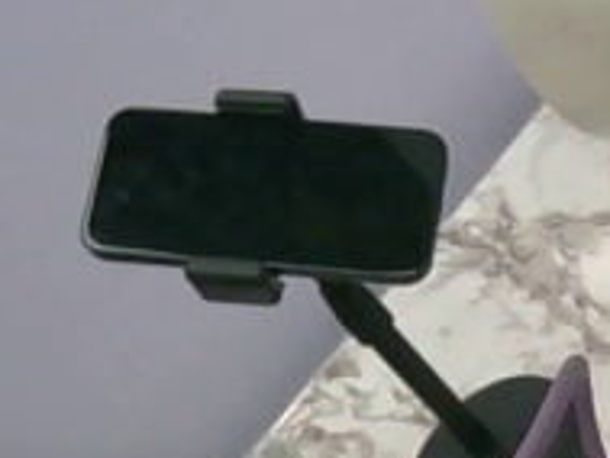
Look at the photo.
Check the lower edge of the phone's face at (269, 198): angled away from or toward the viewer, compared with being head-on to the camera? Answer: toward the viewer
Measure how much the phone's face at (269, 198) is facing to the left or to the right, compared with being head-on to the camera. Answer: to the left by 15 degrees
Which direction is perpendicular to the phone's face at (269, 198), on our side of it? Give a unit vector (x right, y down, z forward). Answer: (-0.20, -0.49, -0.85)
